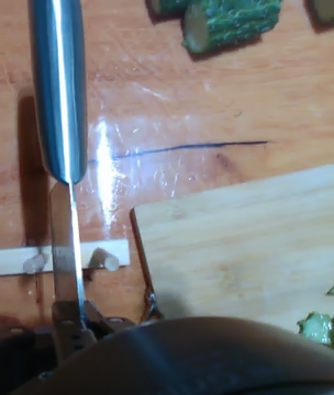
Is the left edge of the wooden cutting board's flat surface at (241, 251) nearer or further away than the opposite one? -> nearer
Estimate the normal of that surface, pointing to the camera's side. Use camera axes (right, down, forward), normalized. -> (0.18, -0.09, -0.98)
